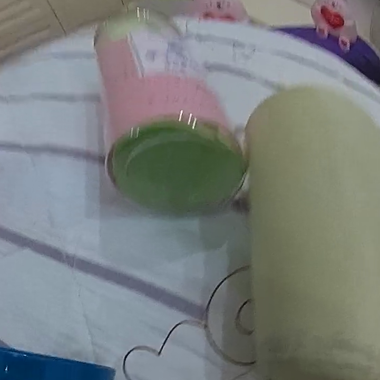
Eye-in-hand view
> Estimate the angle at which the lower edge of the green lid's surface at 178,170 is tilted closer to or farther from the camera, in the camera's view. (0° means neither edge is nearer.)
45° farther
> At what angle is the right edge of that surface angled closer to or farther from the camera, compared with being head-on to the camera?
7° farther
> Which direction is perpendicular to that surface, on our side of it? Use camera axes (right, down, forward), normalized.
(0.10, 0.74, -0.66)
